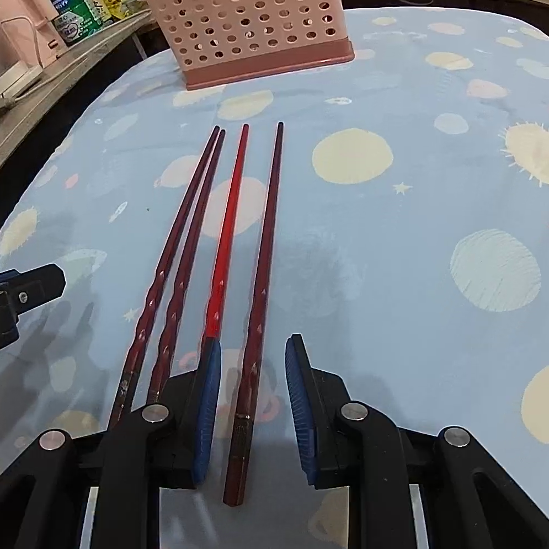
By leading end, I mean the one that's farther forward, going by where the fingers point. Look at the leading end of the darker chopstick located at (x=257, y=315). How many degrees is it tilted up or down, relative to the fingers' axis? up by 42 deg
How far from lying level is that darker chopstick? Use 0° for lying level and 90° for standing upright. 0 deg
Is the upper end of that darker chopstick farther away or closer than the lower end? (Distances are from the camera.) farther away
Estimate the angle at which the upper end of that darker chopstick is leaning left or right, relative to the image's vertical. right by 7 deg
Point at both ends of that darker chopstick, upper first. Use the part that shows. (x=281, y=122) and (x=232, y=506)
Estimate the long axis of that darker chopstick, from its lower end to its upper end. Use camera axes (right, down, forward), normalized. (0.09, -0.85, 0.52)
